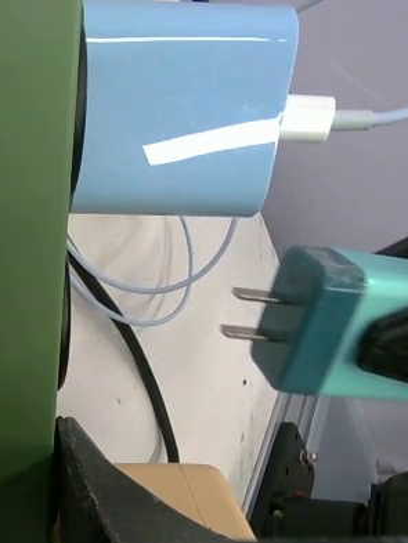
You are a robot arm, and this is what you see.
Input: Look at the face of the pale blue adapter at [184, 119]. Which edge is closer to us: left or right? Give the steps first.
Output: Normal (right, down, forward): [0.37, 0.30, -0.88]
Result: the left edge
